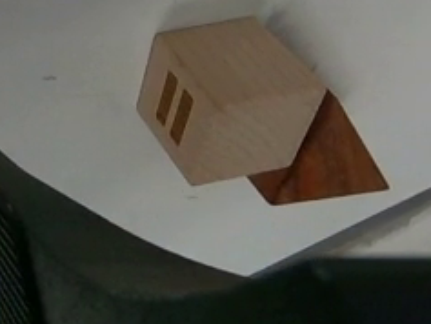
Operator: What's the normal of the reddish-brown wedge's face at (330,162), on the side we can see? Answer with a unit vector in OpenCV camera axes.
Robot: (0.49, 0.70, -0.52)
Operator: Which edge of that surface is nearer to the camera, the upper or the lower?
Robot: The upper edge.
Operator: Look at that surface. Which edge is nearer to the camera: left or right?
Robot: The left edge.
